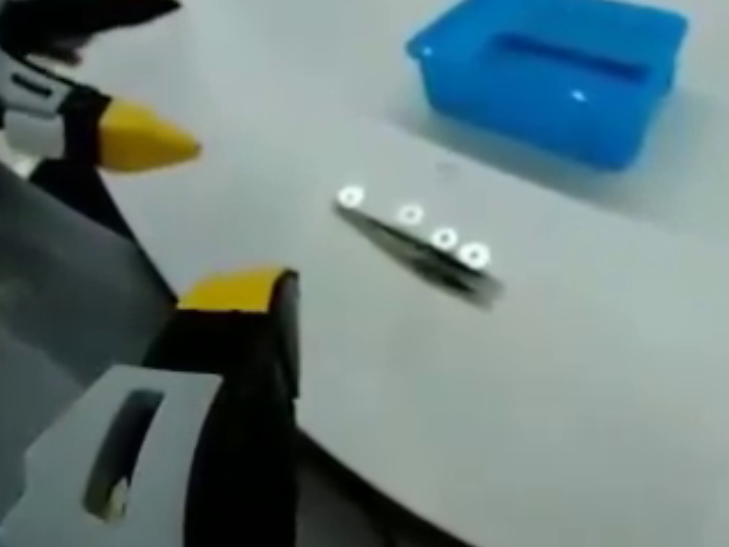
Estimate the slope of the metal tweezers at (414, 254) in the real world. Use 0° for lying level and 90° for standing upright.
0°.

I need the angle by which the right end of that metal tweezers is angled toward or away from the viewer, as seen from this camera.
32° toward.

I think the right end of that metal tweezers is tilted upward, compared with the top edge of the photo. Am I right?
No.

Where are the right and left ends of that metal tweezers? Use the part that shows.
(496, 298) and (336, 205)

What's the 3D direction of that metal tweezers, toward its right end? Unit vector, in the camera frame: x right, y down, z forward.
x=0.68, y=0.46, z=-0.56

